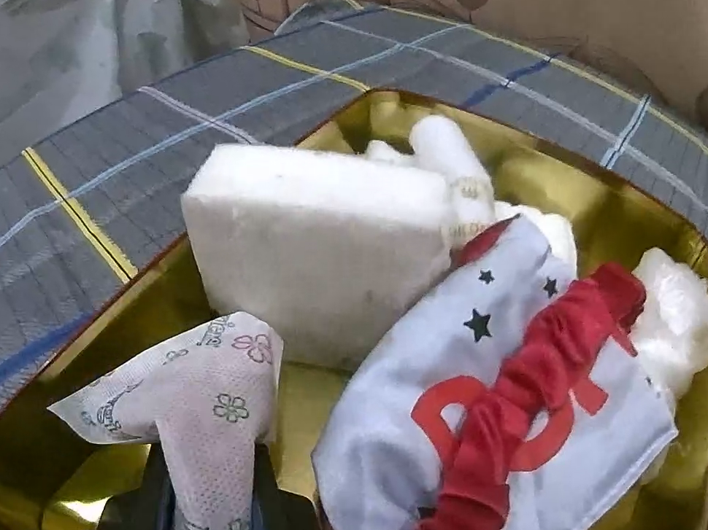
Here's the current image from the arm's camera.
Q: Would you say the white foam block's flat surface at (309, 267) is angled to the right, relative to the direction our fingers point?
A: No
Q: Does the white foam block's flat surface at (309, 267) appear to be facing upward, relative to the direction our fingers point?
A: No
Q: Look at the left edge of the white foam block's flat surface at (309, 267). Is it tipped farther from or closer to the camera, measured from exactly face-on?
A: Farther
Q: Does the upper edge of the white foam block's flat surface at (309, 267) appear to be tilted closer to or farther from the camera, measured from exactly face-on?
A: Closer
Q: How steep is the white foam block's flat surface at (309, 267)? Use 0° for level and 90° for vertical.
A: 83 deg
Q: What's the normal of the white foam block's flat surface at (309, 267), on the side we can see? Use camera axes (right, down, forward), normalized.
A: [-0.11, 0.62, -0.78]
